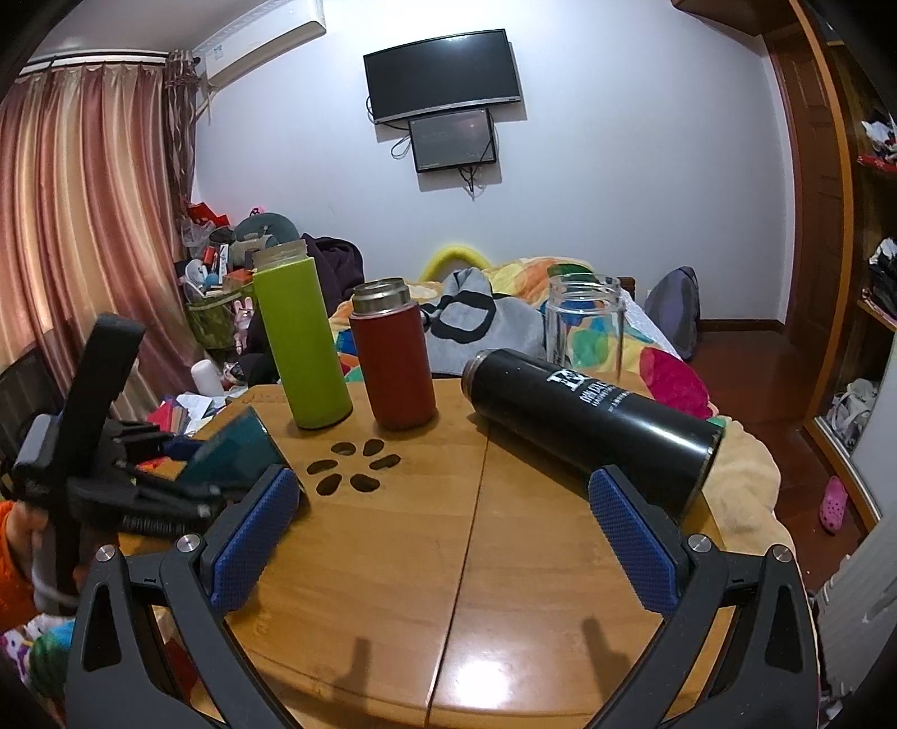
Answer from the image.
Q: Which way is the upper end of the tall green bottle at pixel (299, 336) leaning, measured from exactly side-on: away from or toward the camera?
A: Toward
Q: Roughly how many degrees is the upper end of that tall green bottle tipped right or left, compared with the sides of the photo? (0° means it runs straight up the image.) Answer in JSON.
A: {"direction": "left", "degrees": 13}
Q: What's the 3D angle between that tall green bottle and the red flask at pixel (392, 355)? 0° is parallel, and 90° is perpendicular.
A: 3°
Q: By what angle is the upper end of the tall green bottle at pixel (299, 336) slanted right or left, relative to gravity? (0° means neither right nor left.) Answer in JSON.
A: {"direction": "right", "degrees": 2}
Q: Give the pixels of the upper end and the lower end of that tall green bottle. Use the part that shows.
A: (280, 243) and (324, 428)
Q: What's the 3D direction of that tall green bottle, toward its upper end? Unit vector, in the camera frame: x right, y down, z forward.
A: [-0.10, -0.92, -0.37]
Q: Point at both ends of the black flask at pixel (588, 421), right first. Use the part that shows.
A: (707, 477) and (466, 366)
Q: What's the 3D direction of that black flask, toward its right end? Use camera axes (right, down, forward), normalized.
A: [0.56, 0.26, -0.78]
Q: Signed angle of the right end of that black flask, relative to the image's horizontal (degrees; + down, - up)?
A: 25
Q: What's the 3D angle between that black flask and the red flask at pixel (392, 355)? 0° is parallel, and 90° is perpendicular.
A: 89°
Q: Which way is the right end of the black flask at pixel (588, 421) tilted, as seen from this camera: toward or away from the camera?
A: Toward
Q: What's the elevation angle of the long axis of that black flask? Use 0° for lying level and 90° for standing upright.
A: 1°
